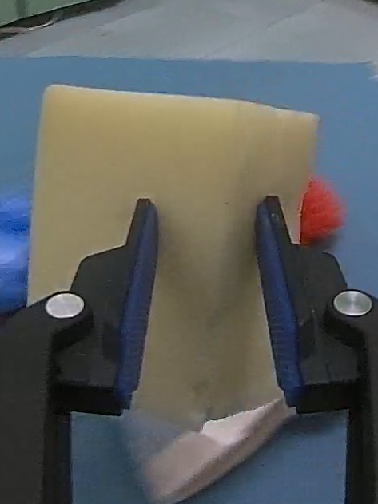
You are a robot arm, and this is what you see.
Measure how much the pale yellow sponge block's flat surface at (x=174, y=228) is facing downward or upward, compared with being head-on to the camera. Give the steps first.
Normal (right, down, forward): [-0.46, 0.12, -0.88]
Result: downward by 5 deg

